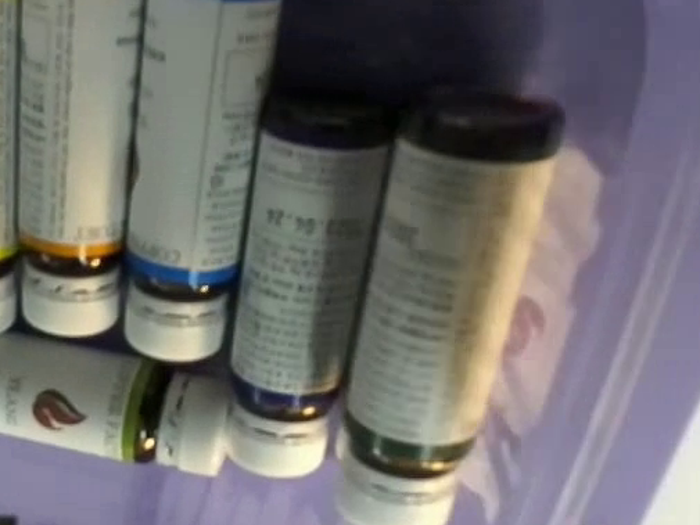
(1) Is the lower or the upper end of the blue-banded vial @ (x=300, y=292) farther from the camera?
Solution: lower
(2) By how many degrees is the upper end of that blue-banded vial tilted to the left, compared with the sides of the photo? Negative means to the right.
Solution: -8
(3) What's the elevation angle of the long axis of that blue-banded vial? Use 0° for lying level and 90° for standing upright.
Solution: 0 degrees
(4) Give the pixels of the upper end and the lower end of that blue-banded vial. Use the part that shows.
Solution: (x=328, y=96) and (x=274, y=477)
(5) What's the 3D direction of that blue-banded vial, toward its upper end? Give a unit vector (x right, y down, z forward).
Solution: x=0.13, y=-0.92, z=-0.36
